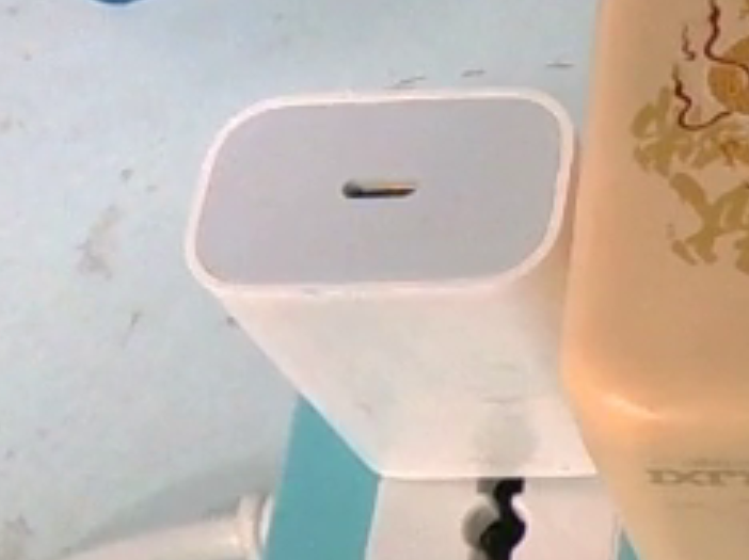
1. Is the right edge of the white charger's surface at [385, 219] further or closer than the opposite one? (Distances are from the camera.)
Closer
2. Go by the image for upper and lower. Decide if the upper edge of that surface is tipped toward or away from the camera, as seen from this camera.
Away
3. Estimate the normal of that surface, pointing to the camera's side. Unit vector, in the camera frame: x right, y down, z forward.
[-0.37, -0.55, -0.75]
